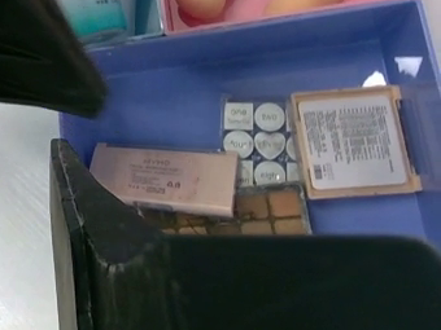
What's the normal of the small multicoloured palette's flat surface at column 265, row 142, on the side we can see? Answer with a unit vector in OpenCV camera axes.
(0.01, -0.09, -1.00)
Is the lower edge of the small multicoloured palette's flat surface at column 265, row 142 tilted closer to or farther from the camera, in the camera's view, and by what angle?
closer by 8 degrees
